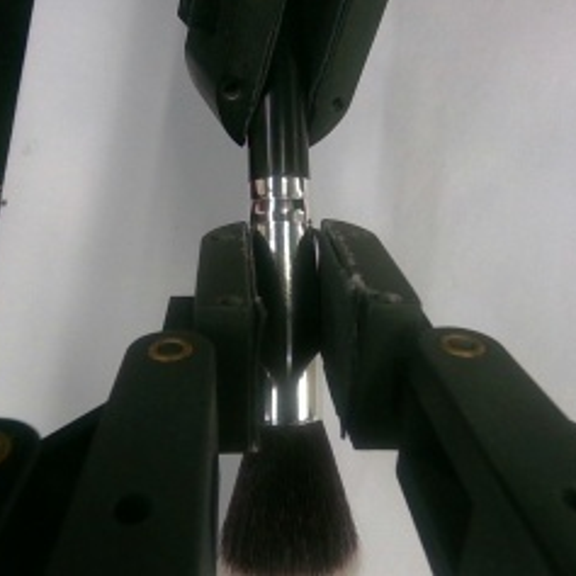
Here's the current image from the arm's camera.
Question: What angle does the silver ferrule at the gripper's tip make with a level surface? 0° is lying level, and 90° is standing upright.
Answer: 10°.

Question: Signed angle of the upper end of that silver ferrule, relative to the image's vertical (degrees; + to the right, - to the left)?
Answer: 0

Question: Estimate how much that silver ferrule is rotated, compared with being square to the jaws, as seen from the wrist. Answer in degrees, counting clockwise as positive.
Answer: -1

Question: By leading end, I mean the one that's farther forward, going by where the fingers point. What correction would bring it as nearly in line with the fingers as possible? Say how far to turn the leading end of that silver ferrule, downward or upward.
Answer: Turn it 74° down.

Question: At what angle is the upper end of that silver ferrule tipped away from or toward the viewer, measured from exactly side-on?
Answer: 4° toward.

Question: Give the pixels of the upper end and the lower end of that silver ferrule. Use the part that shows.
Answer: [283, 177] and [285, 424]

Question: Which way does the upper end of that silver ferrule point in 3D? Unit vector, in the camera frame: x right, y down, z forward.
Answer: [-0.01, -1.00, -0.04]

